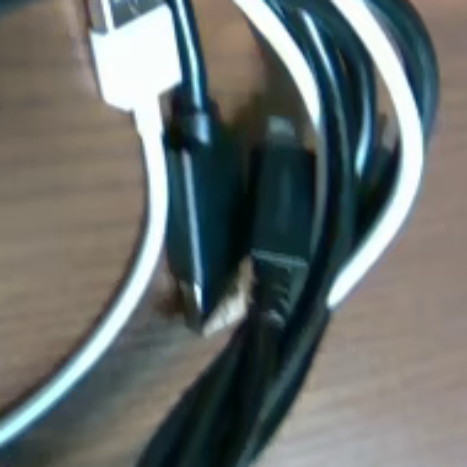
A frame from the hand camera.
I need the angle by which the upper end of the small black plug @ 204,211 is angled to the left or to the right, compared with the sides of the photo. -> 2° left
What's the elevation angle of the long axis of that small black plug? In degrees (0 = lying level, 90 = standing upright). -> 1°
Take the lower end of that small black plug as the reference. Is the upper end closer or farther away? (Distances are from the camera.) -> closer
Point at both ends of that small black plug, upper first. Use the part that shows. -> 200,95 and 207,330
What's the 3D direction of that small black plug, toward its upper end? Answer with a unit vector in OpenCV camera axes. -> x=0.01, y=-0.89, z=-0.45
